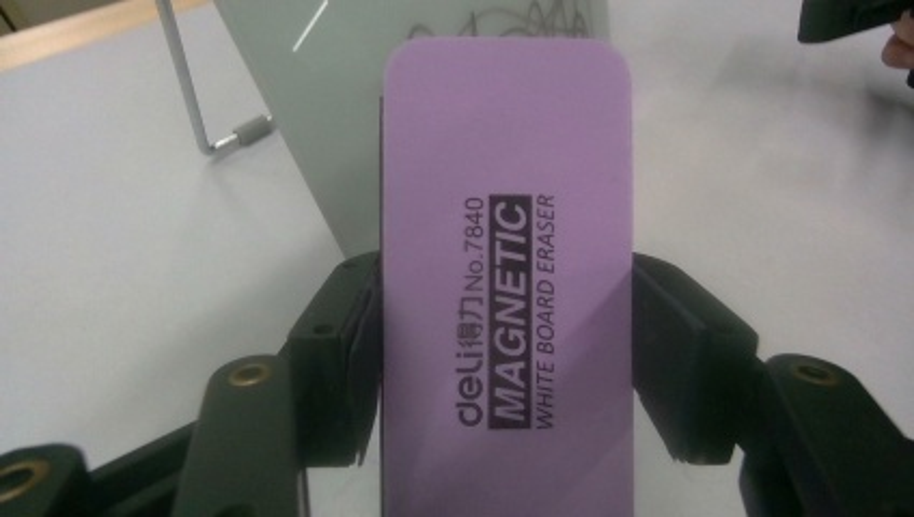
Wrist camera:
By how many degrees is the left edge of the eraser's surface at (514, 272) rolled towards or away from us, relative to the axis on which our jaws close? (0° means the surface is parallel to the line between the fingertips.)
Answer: Towards by 3 deg
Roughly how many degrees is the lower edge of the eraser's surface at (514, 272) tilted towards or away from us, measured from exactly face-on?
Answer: Towards by 1 deg
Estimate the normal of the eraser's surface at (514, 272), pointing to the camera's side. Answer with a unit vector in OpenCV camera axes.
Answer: (0.06, -0.05, -1.00)
